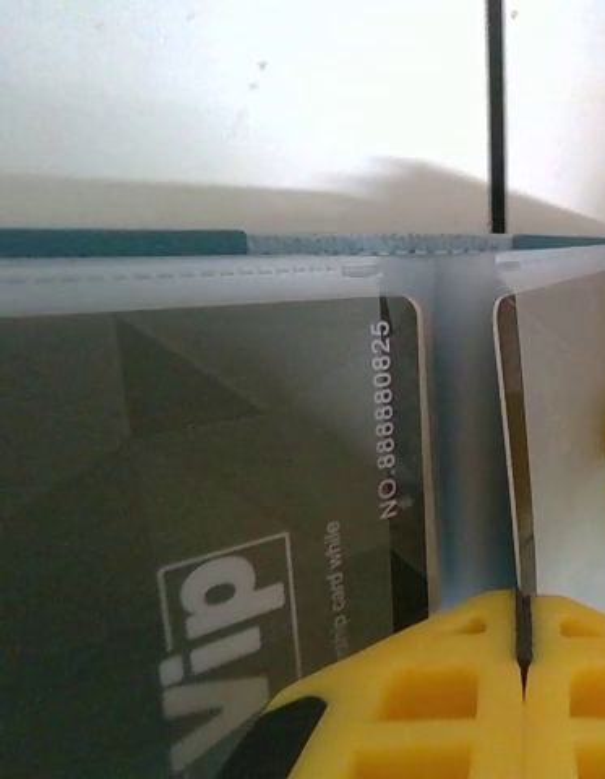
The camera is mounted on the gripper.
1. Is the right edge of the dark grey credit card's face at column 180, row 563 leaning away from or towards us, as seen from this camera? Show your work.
Normal (right, down, forward): (0.43, 0.13, -0.90)
Result: away
